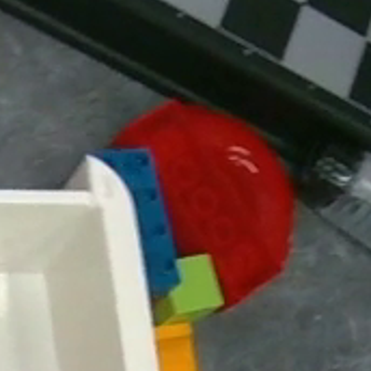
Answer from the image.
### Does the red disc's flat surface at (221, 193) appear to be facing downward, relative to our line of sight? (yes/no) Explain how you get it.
Normal (right, down, forward): [0.57, -0.43, -0.70]
Result: No

